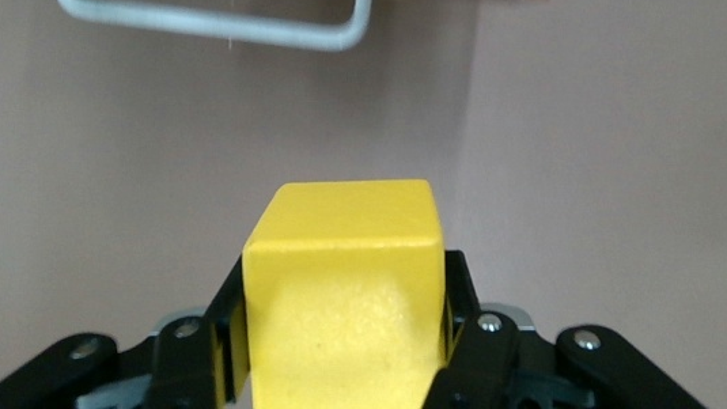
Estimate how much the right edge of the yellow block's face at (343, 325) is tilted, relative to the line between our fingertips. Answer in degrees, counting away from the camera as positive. -1
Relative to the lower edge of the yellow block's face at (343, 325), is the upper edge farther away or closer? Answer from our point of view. Closer.
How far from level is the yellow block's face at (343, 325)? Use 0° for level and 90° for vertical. 7°.
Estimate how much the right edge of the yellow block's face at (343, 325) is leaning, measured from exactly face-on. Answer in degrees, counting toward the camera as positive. 5
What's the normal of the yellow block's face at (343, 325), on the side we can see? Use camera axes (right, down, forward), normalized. [-0.04, 0.33, -0.94]
